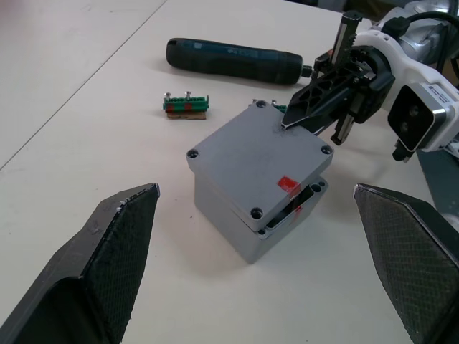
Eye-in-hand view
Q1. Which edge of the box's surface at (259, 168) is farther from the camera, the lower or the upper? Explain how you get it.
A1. Normal (right, down, forward): x=0.00, y=-0.54, z=-0.84
Result: the upper edge

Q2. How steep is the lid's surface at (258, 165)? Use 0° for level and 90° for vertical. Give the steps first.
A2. Normal (right, down, forward): x=0.00, y=-0.55, z=-0.84
Up: x=0.13, y=-0.62, z=-0.77
Result: 9 deg

